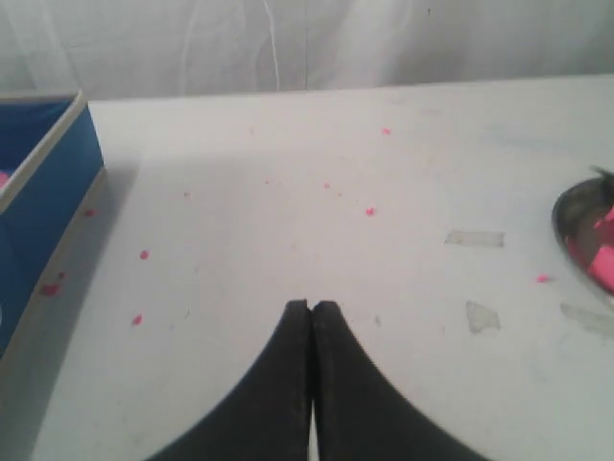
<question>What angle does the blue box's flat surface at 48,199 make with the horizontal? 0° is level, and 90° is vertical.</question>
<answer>87°</answer>
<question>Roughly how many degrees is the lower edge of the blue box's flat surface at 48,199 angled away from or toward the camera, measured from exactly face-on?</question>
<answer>Toward by 1°</answer>
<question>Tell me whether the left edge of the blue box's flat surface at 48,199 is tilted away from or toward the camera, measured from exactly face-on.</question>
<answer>Toward</answer>
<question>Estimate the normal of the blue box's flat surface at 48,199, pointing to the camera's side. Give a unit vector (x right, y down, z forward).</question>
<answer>[0.99, -0.01, 0.11]</answer>
